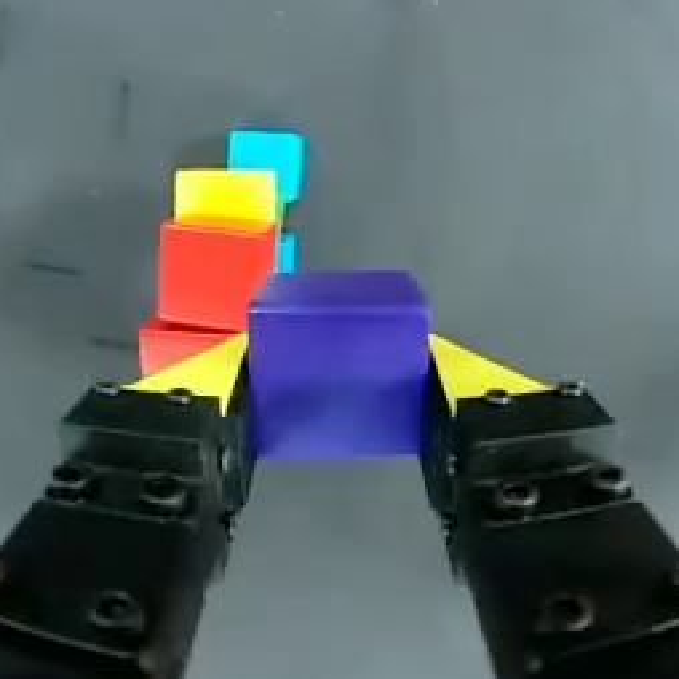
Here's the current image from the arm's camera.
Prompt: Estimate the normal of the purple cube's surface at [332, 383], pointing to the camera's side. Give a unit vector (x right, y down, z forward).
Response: [0.00, 0.33, -0.94]

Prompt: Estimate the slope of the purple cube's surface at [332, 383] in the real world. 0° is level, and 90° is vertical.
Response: 1°.

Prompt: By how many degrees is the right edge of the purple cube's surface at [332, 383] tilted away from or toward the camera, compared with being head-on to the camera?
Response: 1° toward the camera.

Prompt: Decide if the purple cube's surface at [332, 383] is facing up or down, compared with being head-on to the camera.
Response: Down.

